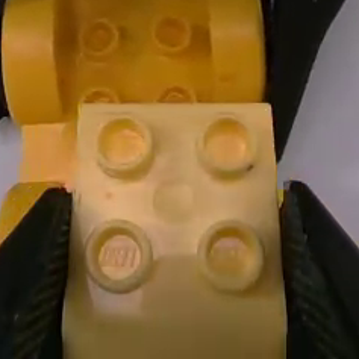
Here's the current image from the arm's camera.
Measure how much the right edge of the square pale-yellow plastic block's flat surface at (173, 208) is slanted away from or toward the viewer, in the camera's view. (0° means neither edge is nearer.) 0°.
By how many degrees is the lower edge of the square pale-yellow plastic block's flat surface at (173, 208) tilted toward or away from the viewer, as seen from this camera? 9° toward.
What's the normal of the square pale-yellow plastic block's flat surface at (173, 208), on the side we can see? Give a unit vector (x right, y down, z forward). [0.00, -0.21, -0.98]
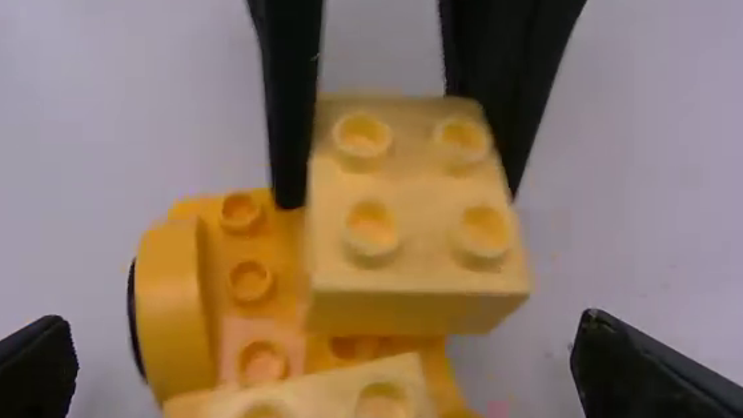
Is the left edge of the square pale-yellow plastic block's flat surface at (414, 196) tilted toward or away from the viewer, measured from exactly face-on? Toward.
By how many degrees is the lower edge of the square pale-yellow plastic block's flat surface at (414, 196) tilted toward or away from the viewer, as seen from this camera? 30° toward.
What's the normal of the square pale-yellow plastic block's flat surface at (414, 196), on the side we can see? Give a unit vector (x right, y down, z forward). [0.11, -0.47, -0.88]
